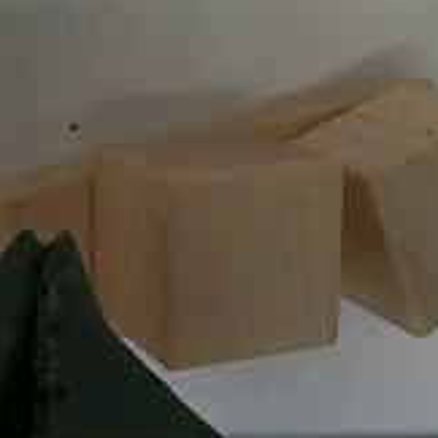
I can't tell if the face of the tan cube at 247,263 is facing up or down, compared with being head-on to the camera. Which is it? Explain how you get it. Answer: Normal (right, down, forward): x=0.43, y=0.24, z=-0.87
Result: down
